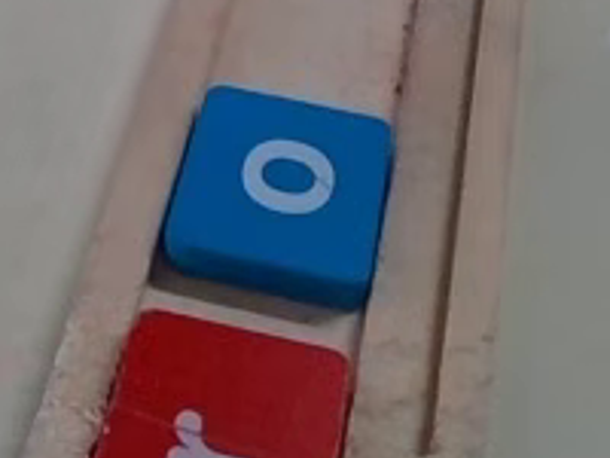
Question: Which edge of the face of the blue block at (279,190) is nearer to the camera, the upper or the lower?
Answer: the lower edge

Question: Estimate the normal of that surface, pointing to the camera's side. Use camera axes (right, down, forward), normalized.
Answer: x=0.10, y=-0.51, z=-0.85

